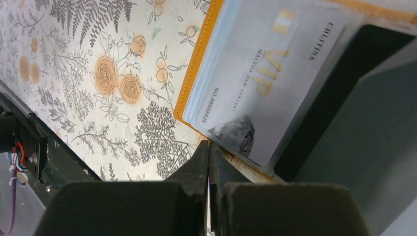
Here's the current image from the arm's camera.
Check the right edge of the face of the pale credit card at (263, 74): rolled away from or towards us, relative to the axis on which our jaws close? Towards us
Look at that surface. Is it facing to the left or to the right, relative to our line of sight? To the left
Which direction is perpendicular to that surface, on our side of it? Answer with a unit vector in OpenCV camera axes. (-0.54, 0.11, -0.84)
